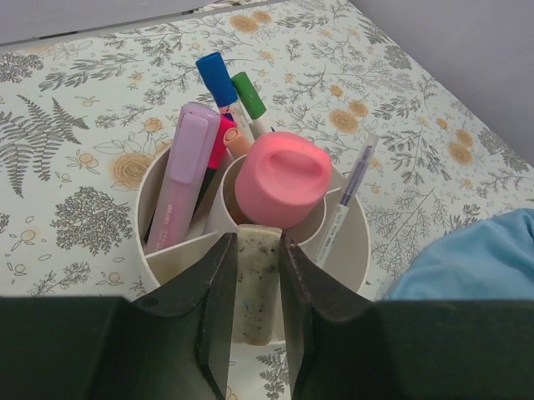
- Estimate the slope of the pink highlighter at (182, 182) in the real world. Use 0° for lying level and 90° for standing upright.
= 58 degrees
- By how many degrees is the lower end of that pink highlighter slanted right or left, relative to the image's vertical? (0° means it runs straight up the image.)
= 17 degrees left
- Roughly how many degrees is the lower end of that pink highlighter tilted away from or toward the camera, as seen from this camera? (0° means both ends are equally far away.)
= 27 degrees away
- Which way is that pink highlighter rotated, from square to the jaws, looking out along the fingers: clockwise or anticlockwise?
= clockwise
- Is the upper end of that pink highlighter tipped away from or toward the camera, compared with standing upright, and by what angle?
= 32 degrees away
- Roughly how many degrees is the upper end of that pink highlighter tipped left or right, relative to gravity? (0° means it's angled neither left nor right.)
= 8 degrees right
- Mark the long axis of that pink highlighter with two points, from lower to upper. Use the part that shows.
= (160, 257) and (204, 107)
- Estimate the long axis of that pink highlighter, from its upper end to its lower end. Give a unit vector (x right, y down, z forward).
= (-0.36, 0.84, 0.39)
